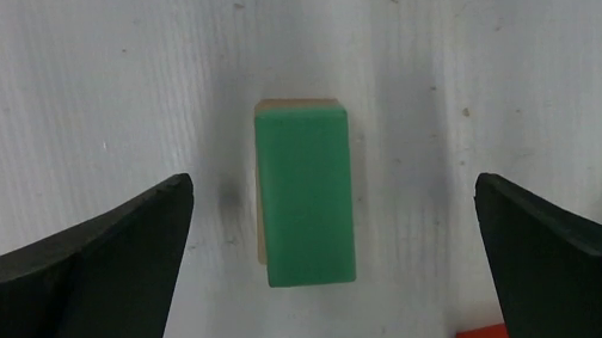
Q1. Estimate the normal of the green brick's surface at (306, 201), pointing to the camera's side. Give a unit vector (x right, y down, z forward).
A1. x=-0.01, y=0.21, z=-0.98

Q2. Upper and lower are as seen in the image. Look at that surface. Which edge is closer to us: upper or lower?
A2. Upper

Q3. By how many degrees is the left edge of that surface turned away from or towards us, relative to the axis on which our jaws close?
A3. Towards by 4 degrees

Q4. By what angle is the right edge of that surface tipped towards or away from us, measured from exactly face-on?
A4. 0 degrees

